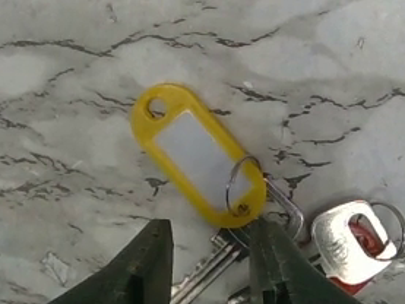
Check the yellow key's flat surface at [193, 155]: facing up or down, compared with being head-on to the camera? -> Down.
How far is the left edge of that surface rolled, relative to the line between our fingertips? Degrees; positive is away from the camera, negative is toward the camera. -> 7
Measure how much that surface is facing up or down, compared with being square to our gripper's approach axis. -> 41° up.
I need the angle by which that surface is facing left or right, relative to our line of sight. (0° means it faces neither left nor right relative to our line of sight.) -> 10° left.
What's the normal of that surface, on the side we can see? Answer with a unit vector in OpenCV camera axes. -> (-0.16, 0.15, -0.98)
